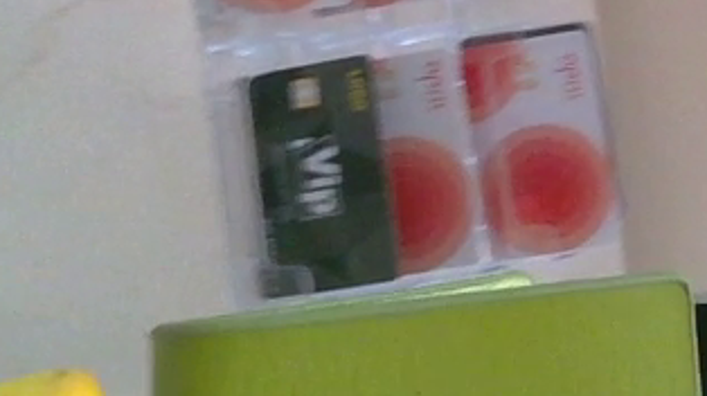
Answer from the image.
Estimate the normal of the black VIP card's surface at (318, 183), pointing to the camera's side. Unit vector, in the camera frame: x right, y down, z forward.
[-0.22, -0.04, -0.97]
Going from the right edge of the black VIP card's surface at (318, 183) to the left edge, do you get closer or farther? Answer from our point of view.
Farther.
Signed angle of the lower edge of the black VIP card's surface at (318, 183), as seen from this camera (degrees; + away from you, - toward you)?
-4
